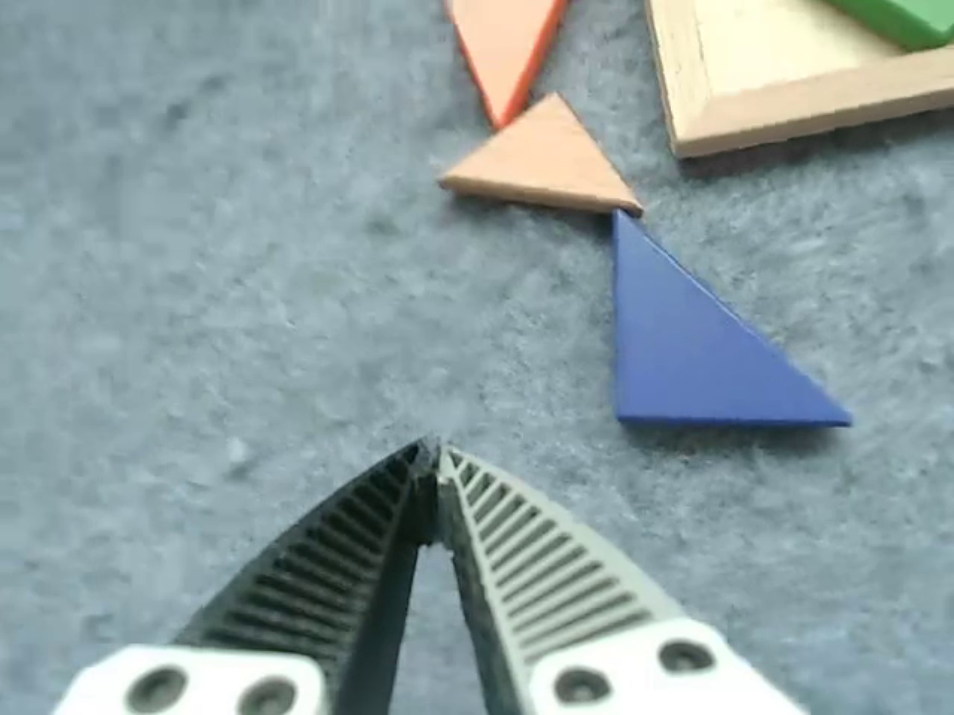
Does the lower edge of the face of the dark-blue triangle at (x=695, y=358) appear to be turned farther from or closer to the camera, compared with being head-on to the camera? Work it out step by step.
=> Normal (right, down, forward): [-0.20, -0.15, -0.97]
Result: closer
